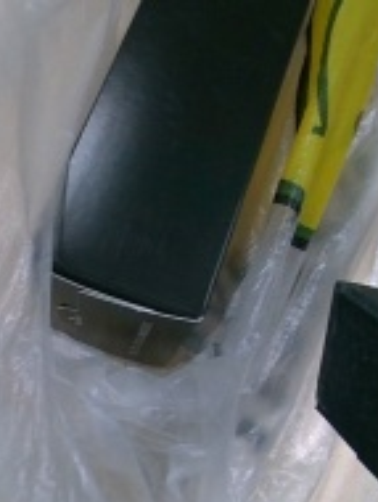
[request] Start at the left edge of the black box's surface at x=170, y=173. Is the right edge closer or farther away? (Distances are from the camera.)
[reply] Farther away
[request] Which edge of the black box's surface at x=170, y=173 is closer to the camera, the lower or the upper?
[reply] Lower
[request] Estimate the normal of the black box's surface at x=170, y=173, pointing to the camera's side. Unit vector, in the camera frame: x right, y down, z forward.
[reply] x=0.19, y=-0.38, z=-0.90
